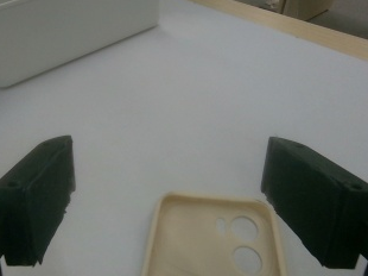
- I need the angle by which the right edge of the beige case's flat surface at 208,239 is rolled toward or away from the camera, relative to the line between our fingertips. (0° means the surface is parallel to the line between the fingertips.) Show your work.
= Normal (right, down, forward): [0.00, -0.67, -0.74]
Line between the fingertips: [0.99, 0.00, 0.16]
Result: toward the camera by 7 degrees
